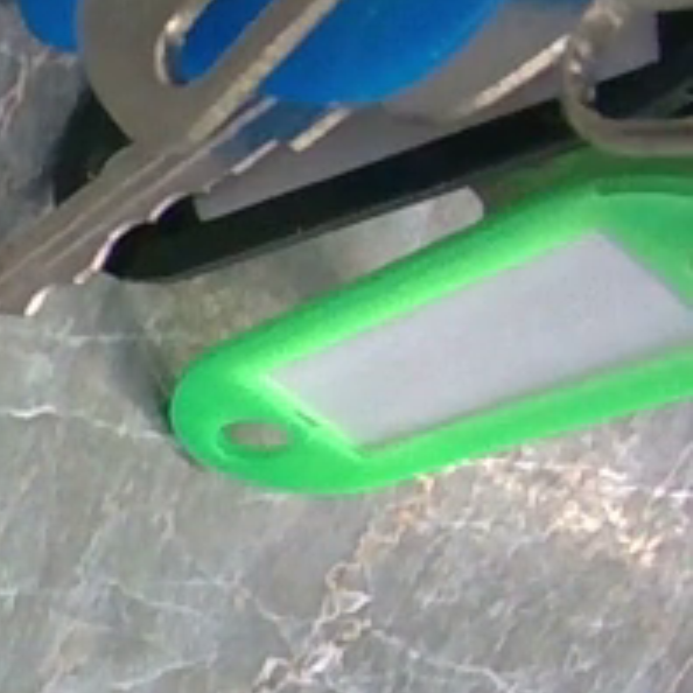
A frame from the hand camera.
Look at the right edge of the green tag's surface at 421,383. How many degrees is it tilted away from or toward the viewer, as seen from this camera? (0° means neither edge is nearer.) Toward the viewer by 4 degrees
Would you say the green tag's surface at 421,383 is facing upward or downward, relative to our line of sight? Downward
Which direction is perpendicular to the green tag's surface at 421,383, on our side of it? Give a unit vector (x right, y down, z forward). (-0.05, 0.77, -0.63)
